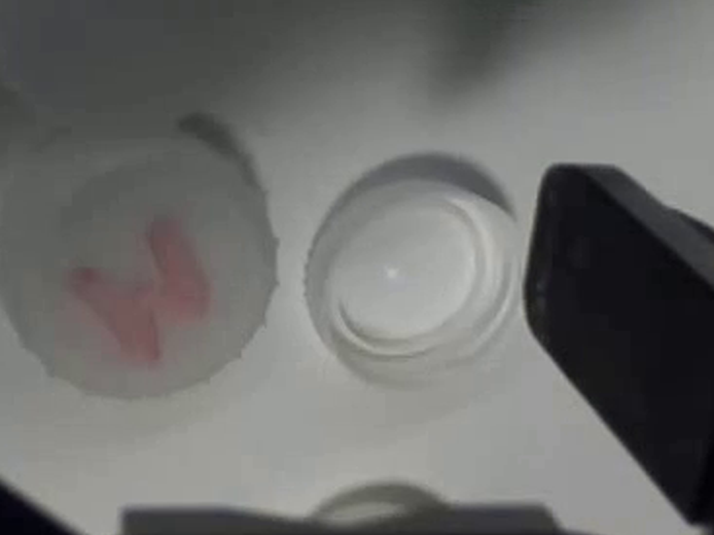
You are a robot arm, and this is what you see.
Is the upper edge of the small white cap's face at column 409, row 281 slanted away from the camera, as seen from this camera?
no
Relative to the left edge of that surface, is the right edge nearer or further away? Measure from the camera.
further away
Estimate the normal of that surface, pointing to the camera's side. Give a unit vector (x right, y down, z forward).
[0.42, 0.40, -0.81]
